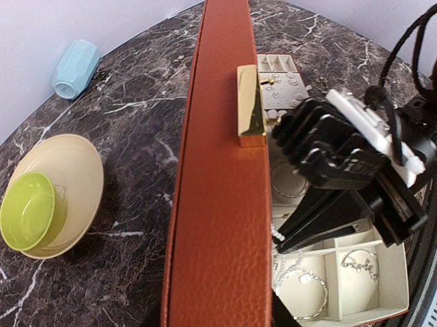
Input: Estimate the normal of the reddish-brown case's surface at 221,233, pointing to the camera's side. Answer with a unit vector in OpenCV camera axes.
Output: x=-0.11, y=-0.46, z=-0.88
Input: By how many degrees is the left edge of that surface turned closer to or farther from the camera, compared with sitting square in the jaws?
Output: Farther by 6°
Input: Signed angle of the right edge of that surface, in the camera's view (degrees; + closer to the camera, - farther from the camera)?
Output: 6
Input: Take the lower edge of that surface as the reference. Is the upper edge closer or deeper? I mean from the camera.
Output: Deeper
